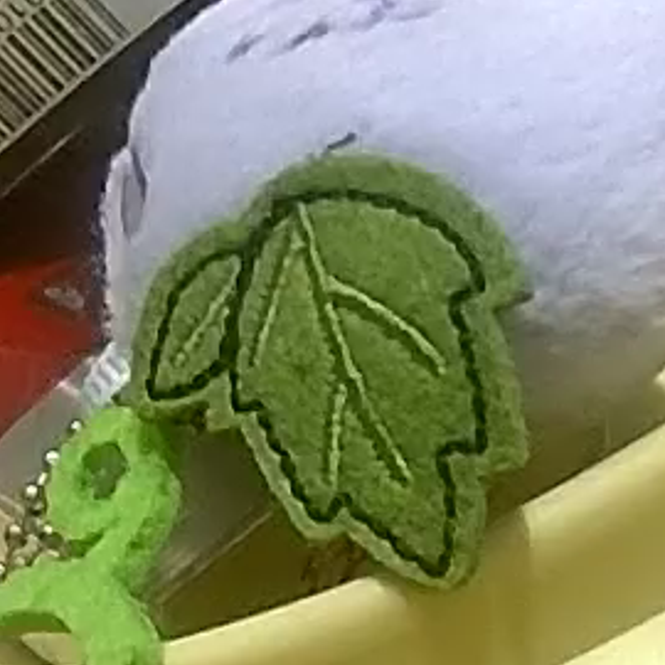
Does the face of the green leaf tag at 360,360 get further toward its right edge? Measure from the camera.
No.
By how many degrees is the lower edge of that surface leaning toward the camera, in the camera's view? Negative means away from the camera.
12
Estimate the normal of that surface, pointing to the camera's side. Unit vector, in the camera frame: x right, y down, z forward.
[-0.33, -0.22, -0.92]
